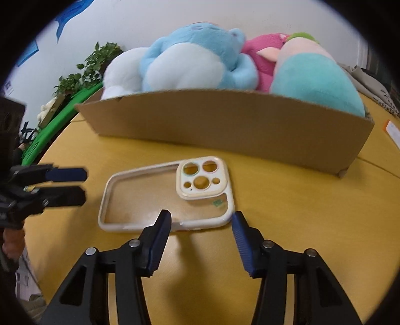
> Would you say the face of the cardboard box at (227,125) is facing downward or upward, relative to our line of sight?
down
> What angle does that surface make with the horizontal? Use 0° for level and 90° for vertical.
83°
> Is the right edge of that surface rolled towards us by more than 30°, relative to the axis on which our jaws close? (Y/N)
N
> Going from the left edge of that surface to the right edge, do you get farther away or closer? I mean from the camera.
closer
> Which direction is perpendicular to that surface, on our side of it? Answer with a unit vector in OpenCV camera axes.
(-0.35, 0.83, -0.44)
